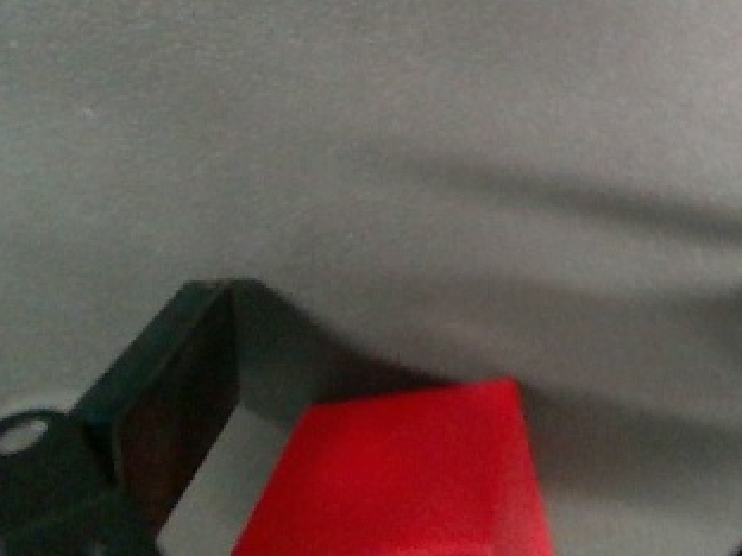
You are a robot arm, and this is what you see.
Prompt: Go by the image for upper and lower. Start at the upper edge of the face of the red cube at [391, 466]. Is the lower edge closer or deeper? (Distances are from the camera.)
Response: Closer

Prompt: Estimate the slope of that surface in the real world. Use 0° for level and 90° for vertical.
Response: 84 degrees

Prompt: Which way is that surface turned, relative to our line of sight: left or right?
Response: Left

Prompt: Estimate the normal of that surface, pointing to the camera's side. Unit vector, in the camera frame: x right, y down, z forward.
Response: x=-0.18, y=-0.85, z=-0.49

